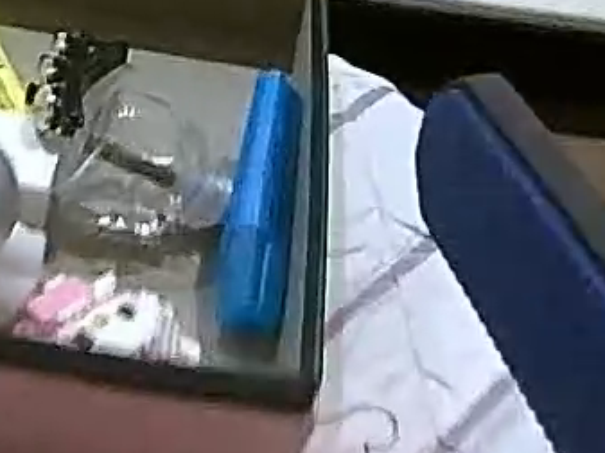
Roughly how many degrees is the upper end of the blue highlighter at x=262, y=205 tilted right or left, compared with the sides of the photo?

8° right

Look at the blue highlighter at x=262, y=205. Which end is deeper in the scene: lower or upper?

upper

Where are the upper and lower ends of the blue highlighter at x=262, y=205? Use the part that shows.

x=279, y=71 and x=241, y=339

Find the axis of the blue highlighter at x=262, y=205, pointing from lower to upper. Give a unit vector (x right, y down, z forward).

[0.07, -0.82, 0.57]

